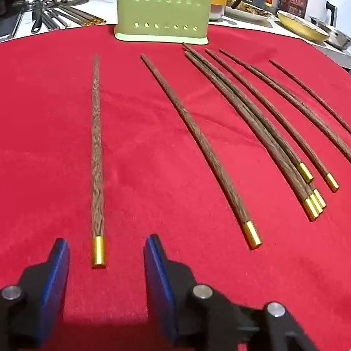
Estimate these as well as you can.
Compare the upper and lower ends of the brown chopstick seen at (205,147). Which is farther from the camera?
upper
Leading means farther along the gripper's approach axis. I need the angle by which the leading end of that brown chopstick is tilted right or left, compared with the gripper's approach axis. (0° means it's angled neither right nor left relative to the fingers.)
11° left
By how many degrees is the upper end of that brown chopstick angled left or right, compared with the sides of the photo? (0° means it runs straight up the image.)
31° left
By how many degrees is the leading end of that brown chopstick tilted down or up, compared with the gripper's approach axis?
36° up
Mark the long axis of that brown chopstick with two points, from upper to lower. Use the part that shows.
(141,54) and (256,248)
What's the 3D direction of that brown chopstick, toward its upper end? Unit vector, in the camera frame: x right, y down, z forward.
(-0.33, -0.75, 0.57)
